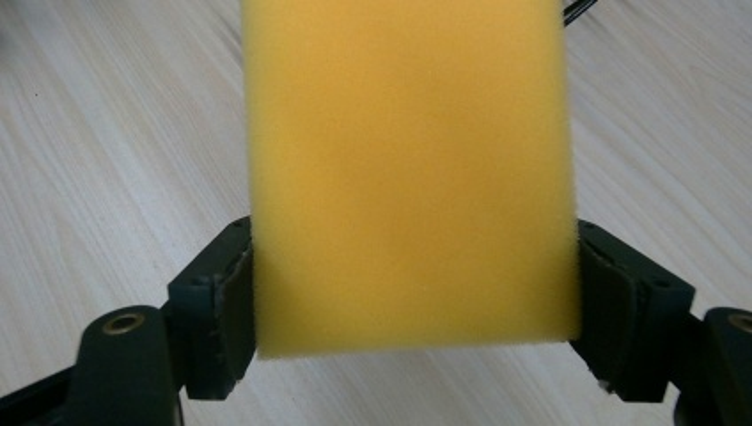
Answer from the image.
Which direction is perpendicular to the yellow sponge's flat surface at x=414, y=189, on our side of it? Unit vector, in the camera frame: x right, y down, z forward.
[-0.01, -0.01, -1.00]
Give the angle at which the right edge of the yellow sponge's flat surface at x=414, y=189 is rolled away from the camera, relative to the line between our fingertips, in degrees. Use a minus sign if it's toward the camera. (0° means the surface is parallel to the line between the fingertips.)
-1
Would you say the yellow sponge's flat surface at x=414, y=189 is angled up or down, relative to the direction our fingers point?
up
